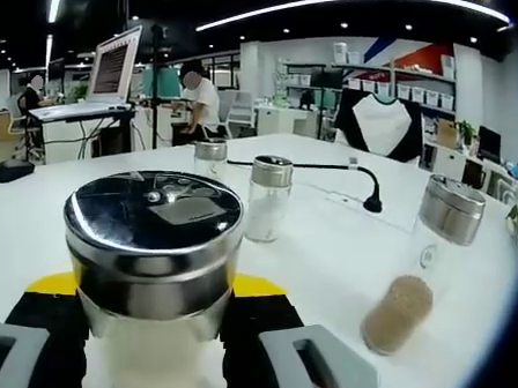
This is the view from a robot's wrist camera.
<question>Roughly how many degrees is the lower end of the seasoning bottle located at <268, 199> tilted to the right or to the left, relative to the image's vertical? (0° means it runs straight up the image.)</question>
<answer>9 degrees to the left.</answer>
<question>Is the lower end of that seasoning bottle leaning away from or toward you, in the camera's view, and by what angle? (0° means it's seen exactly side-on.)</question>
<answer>21 degrees away from me.</answer>
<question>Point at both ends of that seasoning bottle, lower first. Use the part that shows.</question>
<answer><259, 241> and <274, 156></answer>
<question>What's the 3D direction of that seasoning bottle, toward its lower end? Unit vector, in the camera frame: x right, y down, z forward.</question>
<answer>(-0.13, 0.93, 0.33)</answer>
